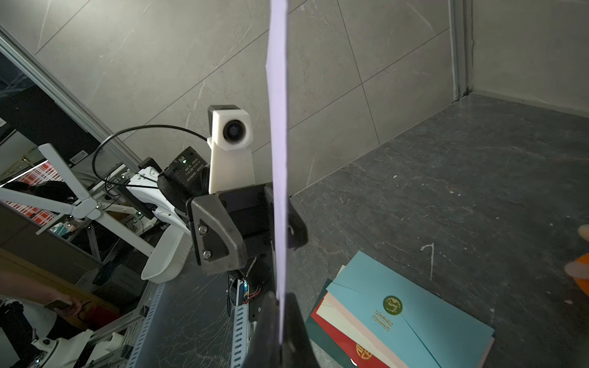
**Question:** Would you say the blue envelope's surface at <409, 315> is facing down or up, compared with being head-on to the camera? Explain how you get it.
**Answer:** Normal (right, down, forward): (-0.48, -0.70, -0.53)
Result: up

